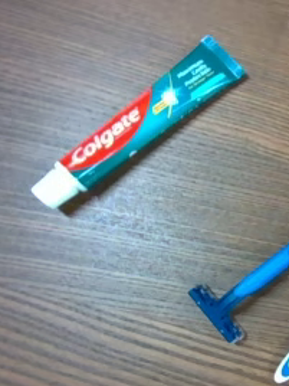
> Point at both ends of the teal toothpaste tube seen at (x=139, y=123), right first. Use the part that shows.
(x=230, y=52) and (x=41, y=200)
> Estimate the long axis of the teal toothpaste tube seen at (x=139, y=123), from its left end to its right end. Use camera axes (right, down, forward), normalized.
x=0.73, y=-0.68, z=0.04
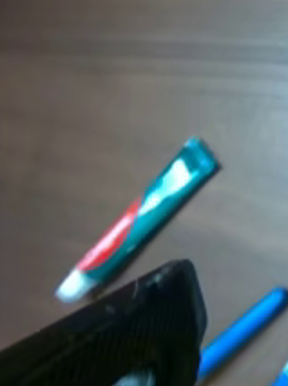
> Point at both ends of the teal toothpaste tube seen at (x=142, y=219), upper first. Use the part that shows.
(x=210, y=149) and (x=62, y=300)
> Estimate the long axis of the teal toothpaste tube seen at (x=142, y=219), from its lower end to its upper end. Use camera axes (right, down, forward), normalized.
x=0.60, y=-0.70, z=-0.38
